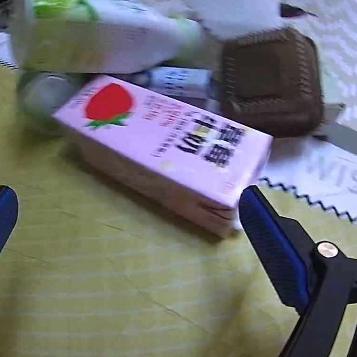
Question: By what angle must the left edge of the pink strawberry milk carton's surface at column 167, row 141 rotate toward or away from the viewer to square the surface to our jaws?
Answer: Turn it 12° toward the viewer.

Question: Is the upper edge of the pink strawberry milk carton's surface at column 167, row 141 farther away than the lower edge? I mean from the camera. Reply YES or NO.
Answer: YES

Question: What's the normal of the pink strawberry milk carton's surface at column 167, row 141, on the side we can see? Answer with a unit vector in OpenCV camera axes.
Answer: (-0.07, -0.49, -0.87)

